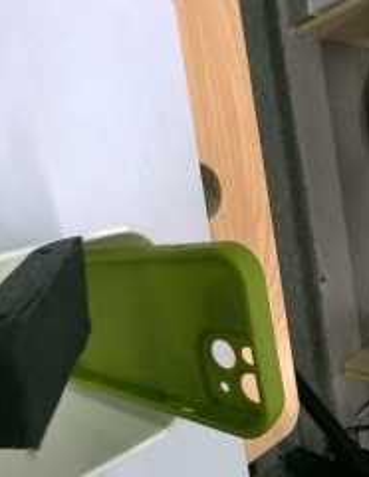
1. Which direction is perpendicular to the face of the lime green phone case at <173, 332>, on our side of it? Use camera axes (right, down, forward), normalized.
(-0.64, 0.22, -0.74)
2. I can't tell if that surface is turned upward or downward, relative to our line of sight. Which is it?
down
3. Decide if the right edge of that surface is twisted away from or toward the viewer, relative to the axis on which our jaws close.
toward
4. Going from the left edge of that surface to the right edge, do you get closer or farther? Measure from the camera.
closer
